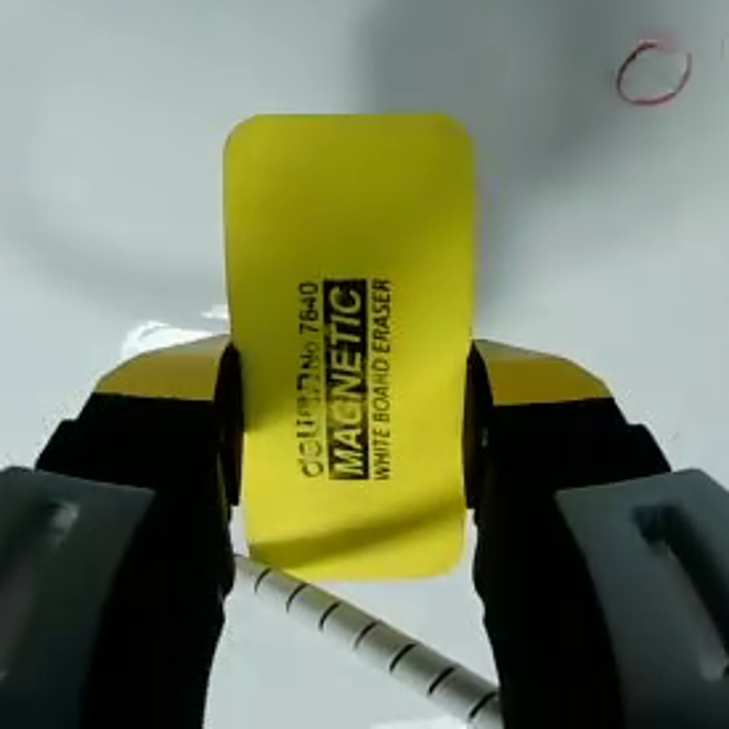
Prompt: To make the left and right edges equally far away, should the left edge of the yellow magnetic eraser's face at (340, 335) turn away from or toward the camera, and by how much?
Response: Turn it toward the camera by 4°

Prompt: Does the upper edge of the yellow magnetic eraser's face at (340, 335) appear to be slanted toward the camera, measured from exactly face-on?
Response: Yes

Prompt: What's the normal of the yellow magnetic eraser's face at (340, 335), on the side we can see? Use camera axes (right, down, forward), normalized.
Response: x=-0.03, y=0.32, z=-0.95

